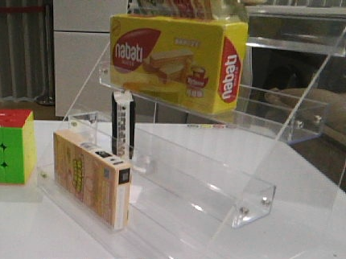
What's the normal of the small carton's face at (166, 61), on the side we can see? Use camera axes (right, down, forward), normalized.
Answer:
(-0.74, 0.17, -0.65)
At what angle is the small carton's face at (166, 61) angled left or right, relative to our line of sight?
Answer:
Left by 49°.
